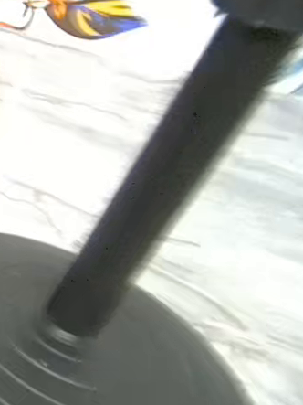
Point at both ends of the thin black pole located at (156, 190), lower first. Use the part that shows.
(63, 331) and (264, 26)
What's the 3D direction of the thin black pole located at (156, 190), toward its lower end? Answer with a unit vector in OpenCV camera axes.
(-0.41, 0.77, 0.49)
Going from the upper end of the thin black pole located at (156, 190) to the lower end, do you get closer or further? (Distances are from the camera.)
Further.
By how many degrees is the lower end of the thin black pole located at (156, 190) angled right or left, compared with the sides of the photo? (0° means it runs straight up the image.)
33 degrees left.
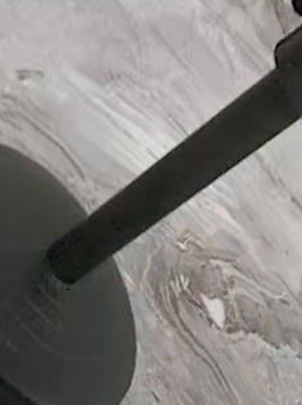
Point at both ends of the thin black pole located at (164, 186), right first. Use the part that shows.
(287, 93) and (51, 271)
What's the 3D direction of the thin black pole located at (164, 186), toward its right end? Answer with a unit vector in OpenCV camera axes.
(0.73, -0.47, -0.49)
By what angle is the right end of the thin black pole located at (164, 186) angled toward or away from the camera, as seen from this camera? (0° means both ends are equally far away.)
29 degrees toward the camera.
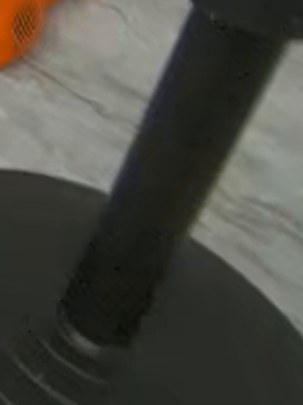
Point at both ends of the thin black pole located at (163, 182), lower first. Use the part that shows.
(85, 336) and (244, 25)
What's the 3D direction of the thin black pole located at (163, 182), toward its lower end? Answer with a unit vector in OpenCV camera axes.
(-0.32, 0.63, 0.70)
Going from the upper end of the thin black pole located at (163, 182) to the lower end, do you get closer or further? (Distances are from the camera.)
Further.
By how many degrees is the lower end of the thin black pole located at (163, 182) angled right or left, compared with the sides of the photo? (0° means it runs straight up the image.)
27 degrees left.
